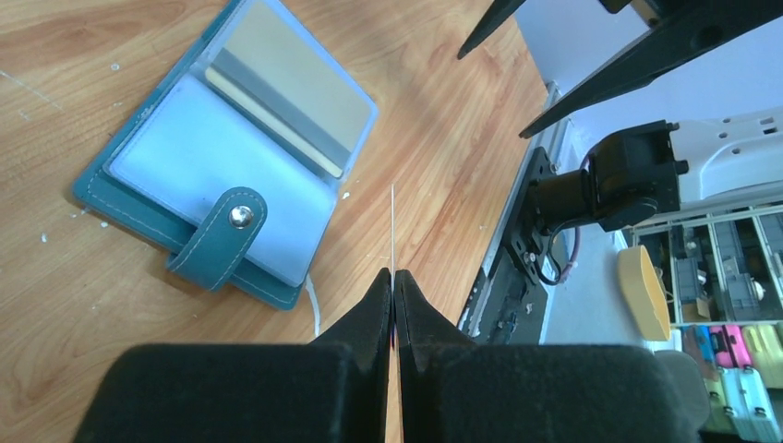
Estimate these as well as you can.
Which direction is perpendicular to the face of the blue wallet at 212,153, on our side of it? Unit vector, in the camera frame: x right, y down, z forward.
[0.70, -0.10, -0.70]

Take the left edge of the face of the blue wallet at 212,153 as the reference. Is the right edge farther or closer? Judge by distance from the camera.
farther

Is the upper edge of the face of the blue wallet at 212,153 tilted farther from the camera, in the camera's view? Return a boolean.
true

